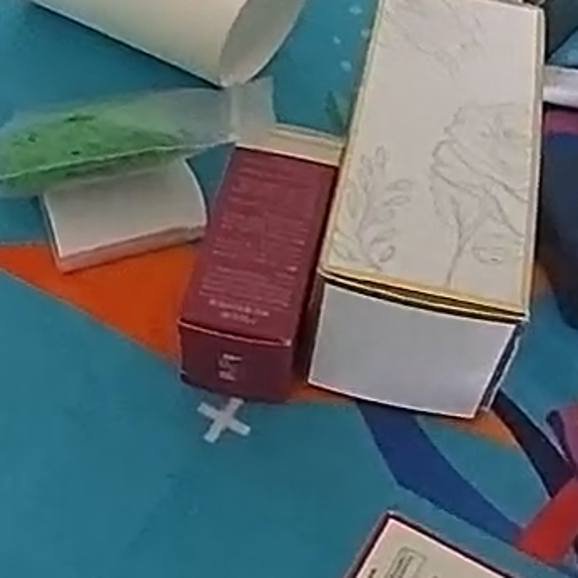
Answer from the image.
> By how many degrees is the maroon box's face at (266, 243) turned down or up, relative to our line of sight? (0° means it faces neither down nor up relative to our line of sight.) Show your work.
Normal (right, down, forward): (0.01, -0.58, -0.81)
Result: Up by 38°
